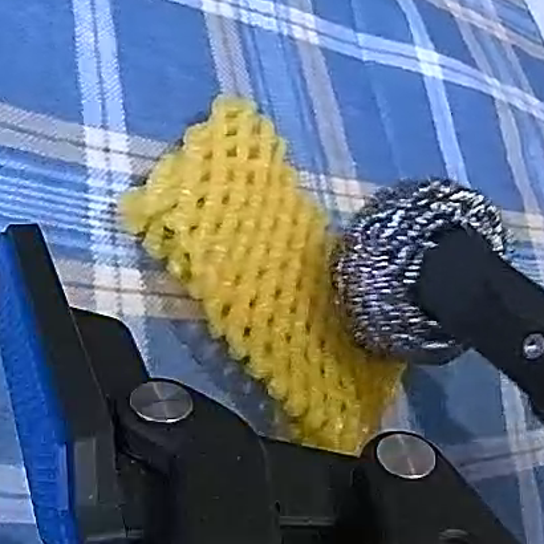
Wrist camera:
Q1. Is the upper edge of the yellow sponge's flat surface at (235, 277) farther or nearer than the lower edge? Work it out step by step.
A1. Normal (right, down, forward): (0.62, -0.40, -0.67)
Result: Farther.

